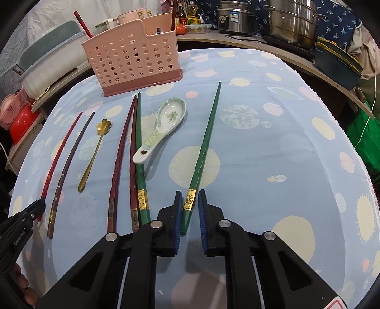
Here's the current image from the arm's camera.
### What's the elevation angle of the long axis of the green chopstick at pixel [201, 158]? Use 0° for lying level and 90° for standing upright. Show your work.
Ends: lower [180, 235]; upper [220, 81]
Axis, upper to lower (right, down, forward): x=-0.26, y=0.79, z=-0.55
Up: x=-0.12, y=-0.59, z=-0.80
Result: 0°.

